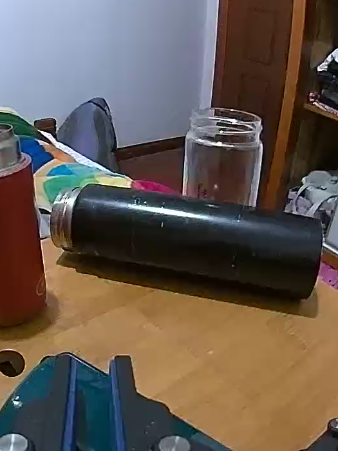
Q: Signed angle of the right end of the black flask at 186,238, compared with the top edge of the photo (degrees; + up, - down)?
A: -11
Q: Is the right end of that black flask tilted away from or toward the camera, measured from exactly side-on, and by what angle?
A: toward by 5 deg
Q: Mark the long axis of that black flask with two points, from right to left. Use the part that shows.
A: 319,267 and 51,213
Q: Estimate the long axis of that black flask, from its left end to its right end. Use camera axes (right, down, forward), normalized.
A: [0.97, 0.18, -0.13]
